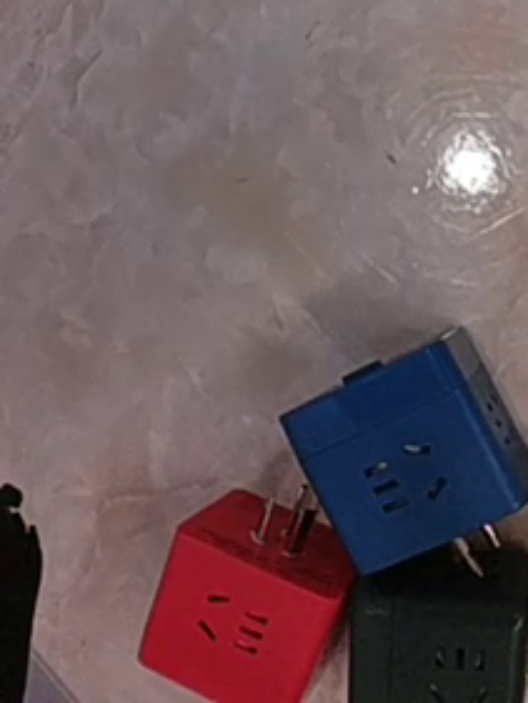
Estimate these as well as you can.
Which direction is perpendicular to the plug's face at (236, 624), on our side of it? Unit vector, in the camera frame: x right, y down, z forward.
x=-0.35, y=0.09, z=-0.93
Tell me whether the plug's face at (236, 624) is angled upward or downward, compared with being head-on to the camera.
downward
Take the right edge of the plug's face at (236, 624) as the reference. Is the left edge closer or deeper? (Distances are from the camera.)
deeper
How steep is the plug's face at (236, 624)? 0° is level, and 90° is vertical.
1 deg
